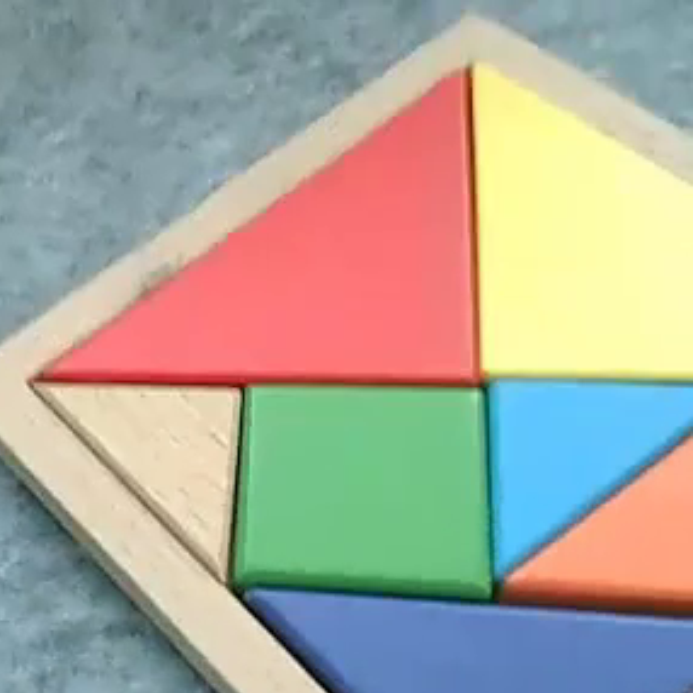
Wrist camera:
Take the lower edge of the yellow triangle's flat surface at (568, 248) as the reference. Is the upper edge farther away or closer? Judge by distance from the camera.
Farther away.
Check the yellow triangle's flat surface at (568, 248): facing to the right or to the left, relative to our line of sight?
Right.
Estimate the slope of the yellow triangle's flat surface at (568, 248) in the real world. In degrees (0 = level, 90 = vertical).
1°.
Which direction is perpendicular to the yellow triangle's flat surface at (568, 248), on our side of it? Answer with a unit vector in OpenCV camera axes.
(0.12, -0.59, -0.80)
